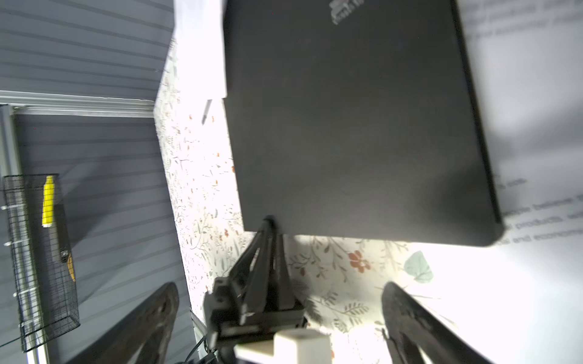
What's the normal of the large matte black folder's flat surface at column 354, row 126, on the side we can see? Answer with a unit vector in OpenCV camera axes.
x=-0.72, y=0.17, z=-0.67
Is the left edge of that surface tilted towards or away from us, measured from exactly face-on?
away from us
